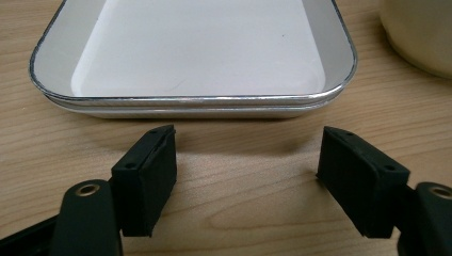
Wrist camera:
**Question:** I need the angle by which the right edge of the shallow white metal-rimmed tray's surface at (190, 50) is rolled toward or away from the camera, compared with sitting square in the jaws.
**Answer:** 0°.

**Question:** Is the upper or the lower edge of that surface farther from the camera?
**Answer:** Upper.

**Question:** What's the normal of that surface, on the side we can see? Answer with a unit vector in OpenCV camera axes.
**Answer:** (0.01, -0.49, -0.87)

